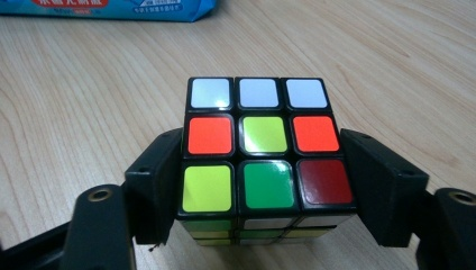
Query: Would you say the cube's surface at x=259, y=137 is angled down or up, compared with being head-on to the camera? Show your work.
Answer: Normal (right, down, forward): x=0.03, y=-0.45, z=-0.89
Result: Up
